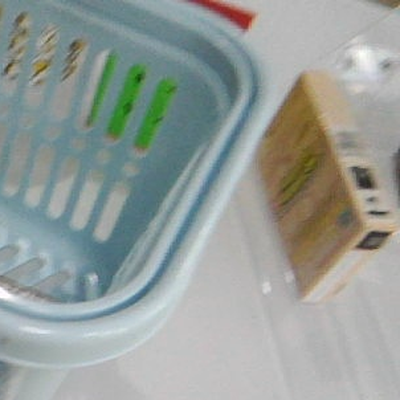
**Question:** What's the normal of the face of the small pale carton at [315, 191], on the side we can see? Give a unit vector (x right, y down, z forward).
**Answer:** (-0.90, -0.11, -0.42)

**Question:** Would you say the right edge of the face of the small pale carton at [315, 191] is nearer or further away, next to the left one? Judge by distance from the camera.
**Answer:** Nearer.

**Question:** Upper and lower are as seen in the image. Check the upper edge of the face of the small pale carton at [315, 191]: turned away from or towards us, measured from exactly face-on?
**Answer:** Away from us.

